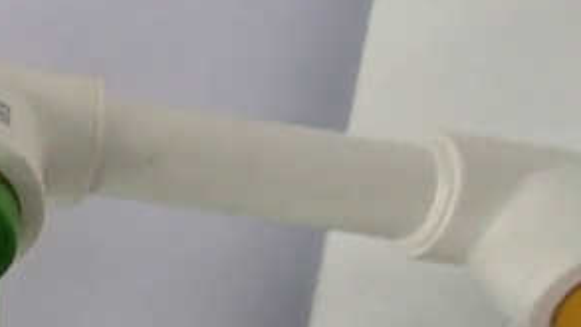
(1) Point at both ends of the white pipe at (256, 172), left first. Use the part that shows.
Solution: (99, 146) and (433, 203)
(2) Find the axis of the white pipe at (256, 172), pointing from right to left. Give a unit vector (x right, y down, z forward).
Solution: x=-0.89, y=-0.19, z=-0.42
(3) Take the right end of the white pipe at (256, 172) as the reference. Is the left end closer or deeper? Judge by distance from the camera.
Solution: Closer
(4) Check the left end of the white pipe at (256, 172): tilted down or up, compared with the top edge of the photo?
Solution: Up
